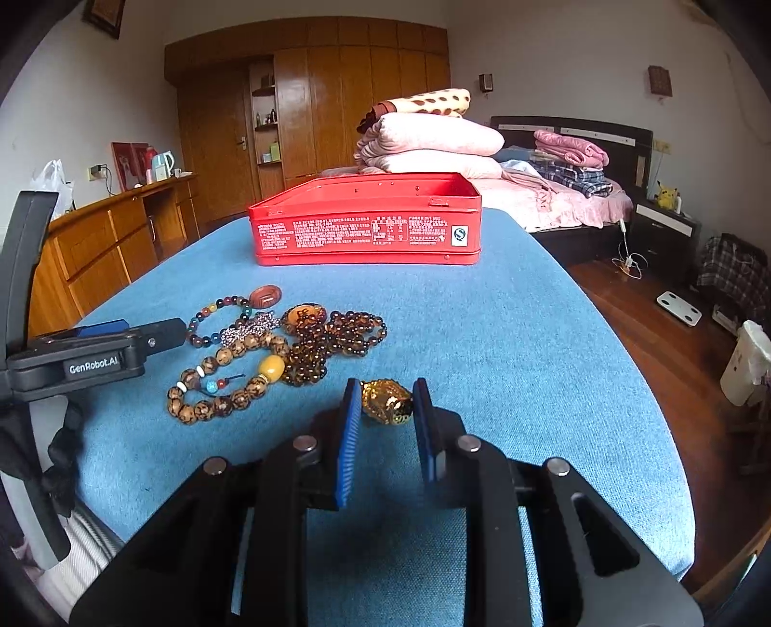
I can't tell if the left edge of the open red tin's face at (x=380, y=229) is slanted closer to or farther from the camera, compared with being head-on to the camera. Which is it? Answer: farther
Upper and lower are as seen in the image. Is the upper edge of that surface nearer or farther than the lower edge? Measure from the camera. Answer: nearer
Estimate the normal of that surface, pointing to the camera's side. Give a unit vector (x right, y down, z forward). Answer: [-0.14, 0.52, -0.84]
